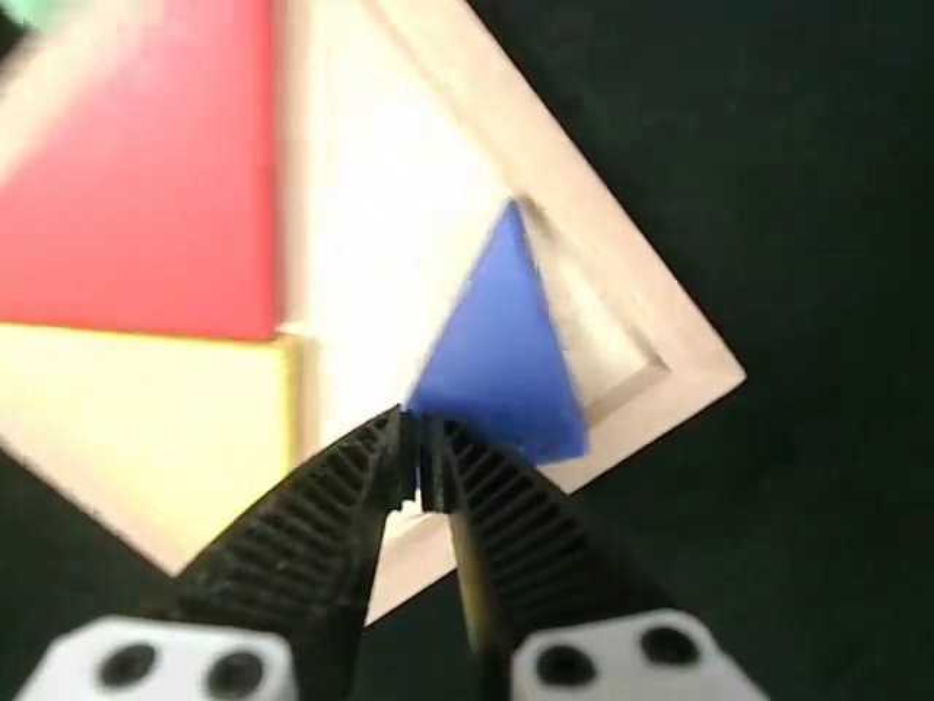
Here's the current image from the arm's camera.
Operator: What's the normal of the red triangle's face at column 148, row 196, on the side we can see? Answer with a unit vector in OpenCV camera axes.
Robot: x=0.02, y=0.44, z=-0.90
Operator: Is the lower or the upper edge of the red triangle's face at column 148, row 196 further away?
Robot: Lower
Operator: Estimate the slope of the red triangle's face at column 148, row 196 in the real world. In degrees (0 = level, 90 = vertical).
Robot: 2 degrees
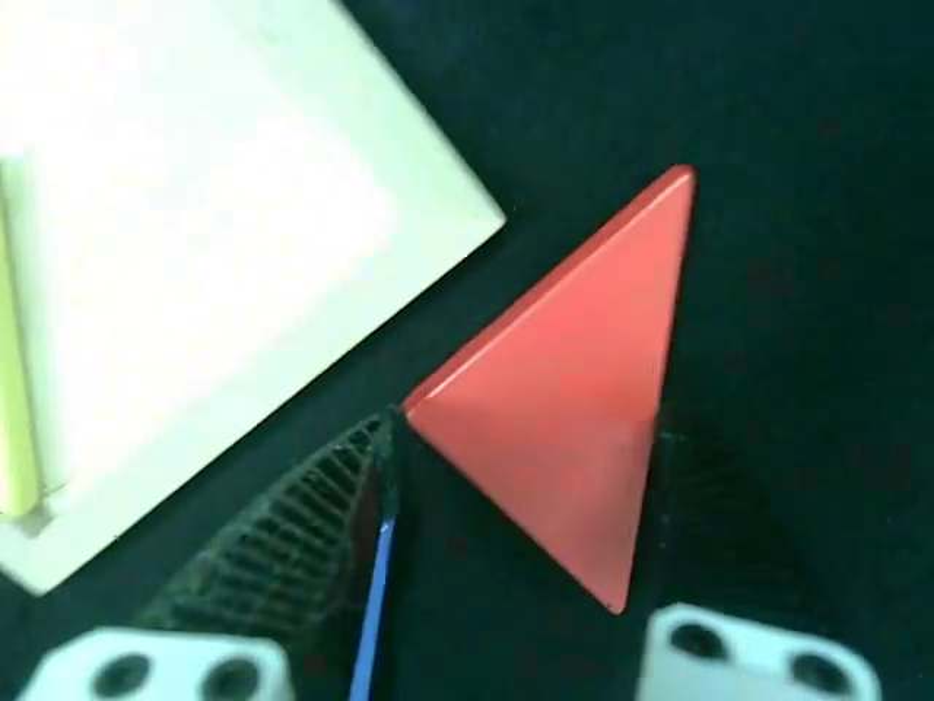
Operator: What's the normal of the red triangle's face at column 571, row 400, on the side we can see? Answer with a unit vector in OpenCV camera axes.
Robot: x=0.10, y=0.32, z=-0.94
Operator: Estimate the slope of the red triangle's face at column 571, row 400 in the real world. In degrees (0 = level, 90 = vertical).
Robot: 2 degrees
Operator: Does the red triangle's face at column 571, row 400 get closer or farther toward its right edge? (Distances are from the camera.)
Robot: Farther
